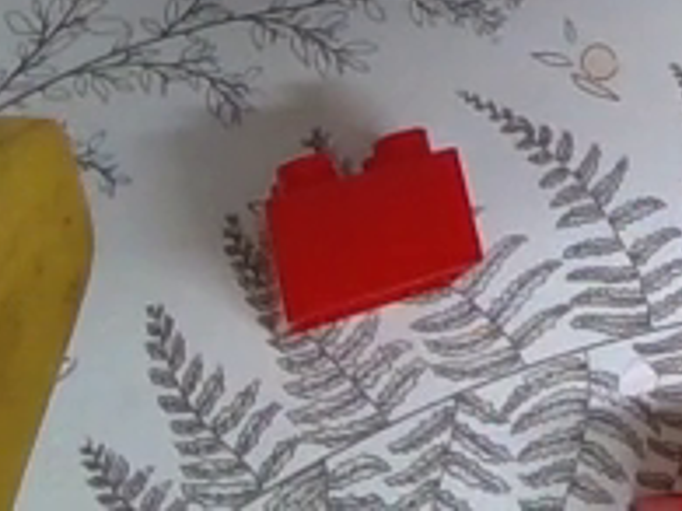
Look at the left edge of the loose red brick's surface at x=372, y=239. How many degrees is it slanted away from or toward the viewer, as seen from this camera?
4 degrees toward.
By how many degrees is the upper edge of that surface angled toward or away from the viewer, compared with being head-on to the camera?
7 degrees away.
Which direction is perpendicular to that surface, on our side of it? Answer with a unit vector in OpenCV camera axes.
[0.05, -0.11, -0.99]
